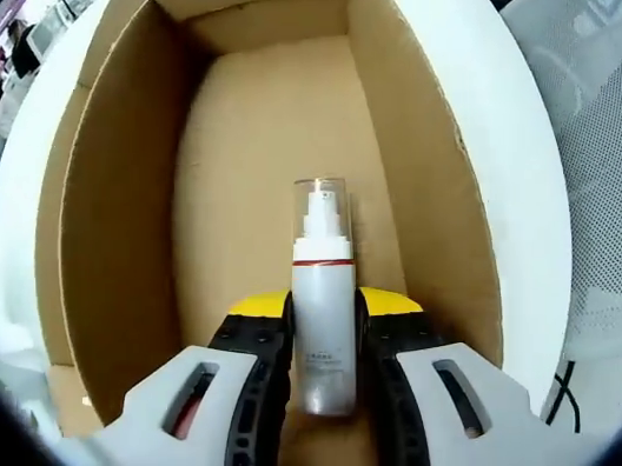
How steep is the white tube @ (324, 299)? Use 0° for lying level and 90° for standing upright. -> 5°.
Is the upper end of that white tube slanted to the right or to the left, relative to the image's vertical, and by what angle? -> Left by 3°.
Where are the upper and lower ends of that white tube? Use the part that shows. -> (319, 180) and (331, 416)
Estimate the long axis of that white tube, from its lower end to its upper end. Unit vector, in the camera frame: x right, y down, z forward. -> x=-0.03, y=-0.98, z=0.21
